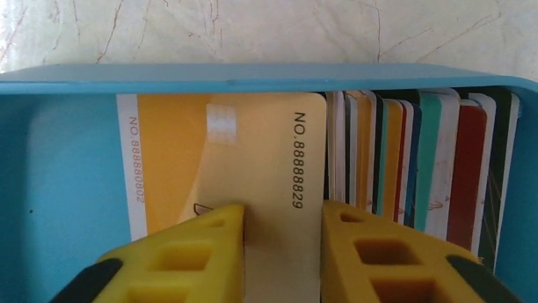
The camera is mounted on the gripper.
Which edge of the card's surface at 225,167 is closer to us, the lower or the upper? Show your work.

Normal (right, down, forward): x=-0.25, y=0.35, z=-0.90
Result: upper

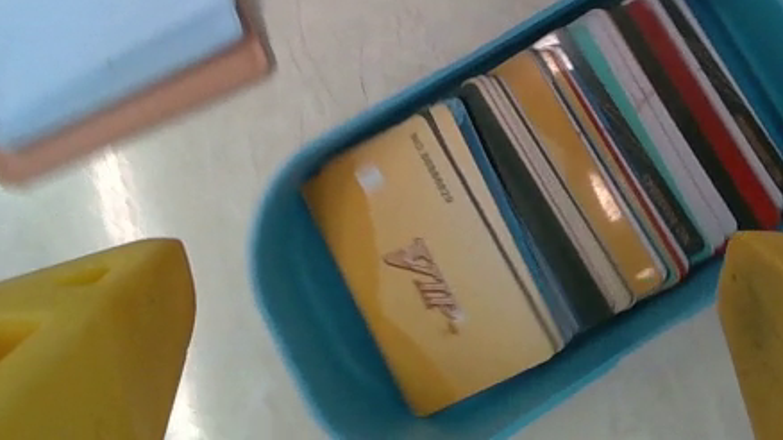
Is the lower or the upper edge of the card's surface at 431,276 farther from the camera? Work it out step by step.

Normal (right, down, forward): x=-0.33, y=0.23, z=-0.92
Result: lower

